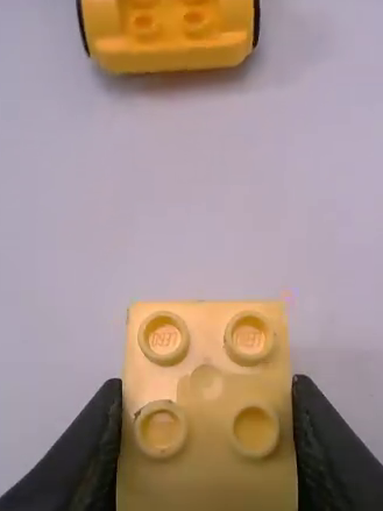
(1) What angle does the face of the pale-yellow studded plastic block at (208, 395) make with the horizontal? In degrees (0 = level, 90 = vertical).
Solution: 3°
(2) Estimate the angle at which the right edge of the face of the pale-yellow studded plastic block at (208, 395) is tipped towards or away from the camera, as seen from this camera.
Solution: towards the camera by 1°
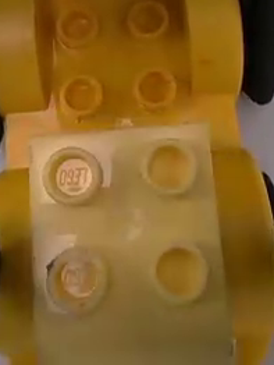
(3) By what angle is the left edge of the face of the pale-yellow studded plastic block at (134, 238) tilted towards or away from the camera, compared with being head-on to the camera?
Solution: away from the camera by 3°
